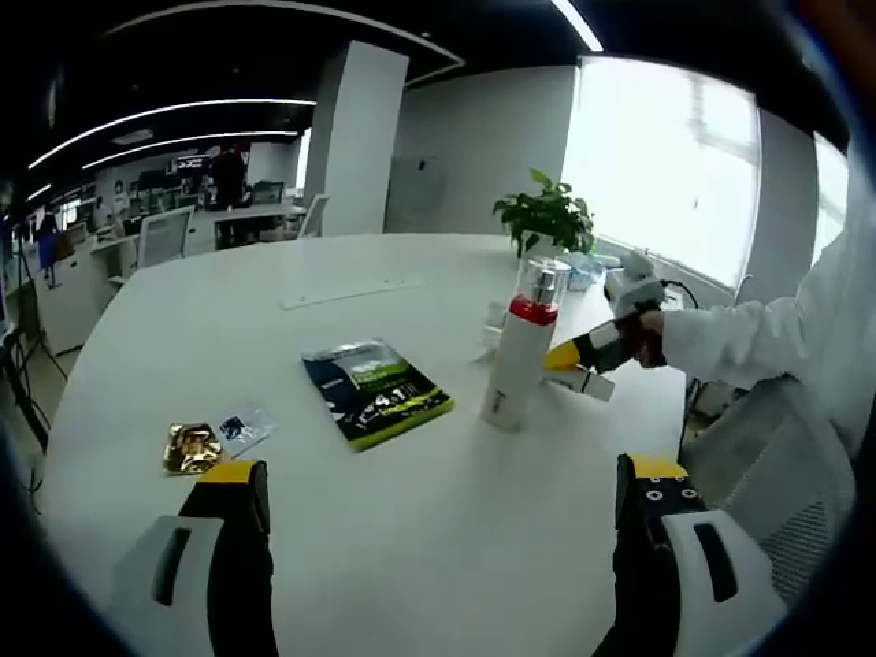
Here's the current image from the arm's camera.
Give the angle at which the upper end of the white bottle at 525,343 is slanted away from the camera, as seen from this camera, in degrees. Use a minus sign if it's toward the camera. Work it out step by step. Ends: upper 550,258; lower 495,426
Axis, lower to upper (right, down, forward): [0.17, -0.90, -0.40]
Result: -24
